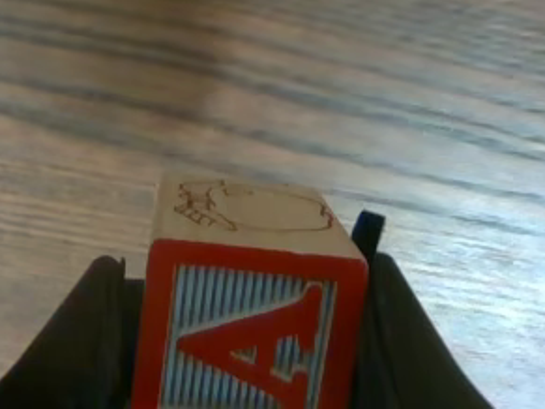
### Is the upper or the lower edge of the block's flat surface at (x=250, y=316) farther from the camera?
Lower

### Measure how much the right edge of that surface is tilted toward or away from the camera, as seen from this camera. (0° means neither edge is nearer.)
8° away

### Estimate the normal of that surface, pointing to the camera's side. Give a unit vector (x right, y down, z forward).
(0.16, 0.34, -0.93)

